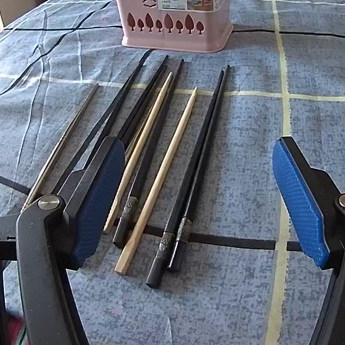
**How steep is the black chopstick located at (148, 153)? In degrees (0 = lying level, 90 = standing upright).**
0 degrees

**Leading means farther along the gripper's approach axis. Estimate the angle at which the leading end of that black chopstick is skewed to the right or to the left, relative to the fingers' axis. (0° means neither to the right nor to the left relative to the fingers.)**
right by 8 degrees

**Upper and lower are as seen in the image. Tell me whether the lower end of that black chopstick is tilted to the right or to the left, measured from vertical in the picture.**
left

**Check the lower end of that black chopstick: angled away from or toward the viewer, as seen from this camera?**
toward

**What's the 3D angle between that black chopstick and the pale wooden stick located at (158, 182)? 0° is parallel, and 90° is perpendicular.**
6 degrees

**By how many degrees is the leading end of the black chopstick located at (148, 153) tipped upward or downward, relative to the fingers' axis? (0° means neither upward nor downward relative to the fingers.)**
up by 17 degrees

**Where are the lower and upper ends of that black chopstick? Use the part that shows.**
(117, 247) and (182, 59)

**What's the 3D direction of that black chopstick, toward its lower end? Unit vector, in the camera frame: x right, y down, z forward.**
[-0.20, 0.78, -0.60]

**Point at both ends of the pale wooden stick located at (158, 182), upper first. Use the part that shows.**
(197, 88) and (119, 274)

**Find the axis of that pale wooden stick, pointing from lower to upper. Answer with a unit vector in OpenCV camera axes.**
[0.29, -0.77, 0.57]

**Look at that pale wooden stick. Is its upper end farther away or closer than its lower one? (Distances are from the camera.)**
farther away

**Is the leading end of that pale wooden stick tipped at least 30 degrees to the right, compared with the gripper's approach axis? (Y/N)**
N

